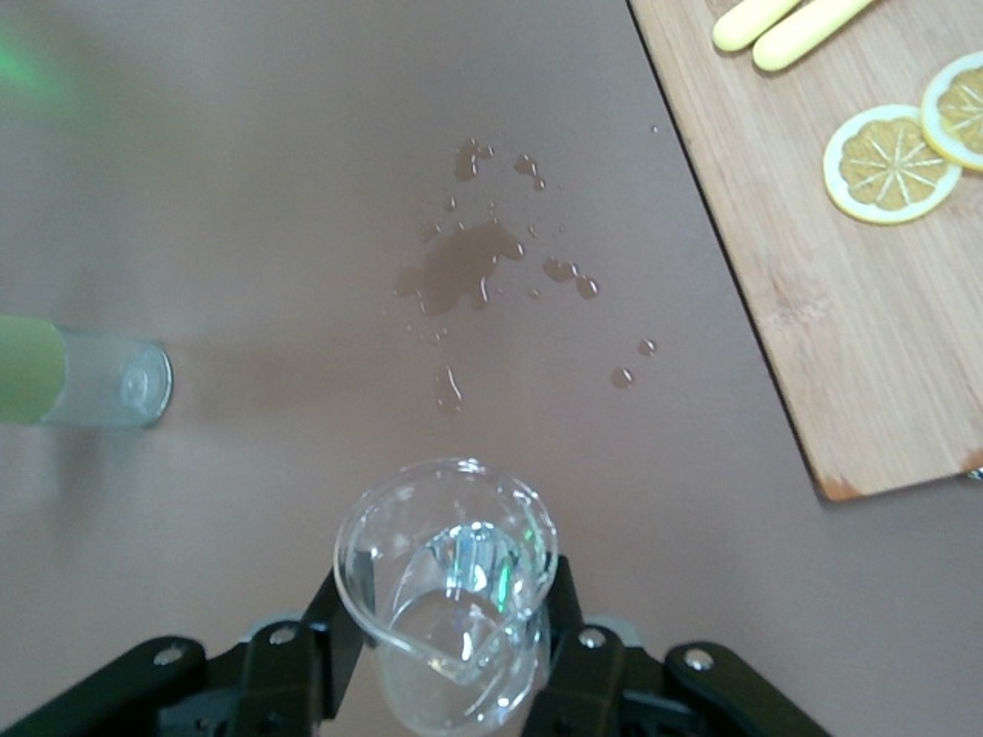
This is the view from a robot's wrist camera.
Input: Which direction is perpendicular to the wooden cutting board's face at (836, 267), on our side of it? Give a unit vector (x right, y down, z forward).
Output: [-0.37, -0.11, -0.92]
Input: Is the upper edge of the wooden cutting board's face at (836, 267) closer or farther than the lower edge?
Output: farther
